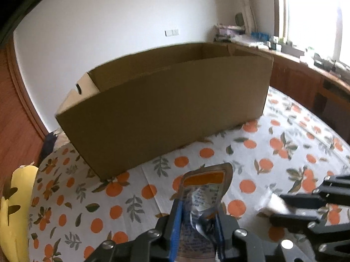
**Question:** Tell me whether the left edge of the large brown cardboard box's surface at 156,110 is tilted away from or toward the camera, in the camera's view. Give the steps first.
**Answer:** Normal (right, down, forward): x=0.38, y=0.56, z=-0.74
Result: toward

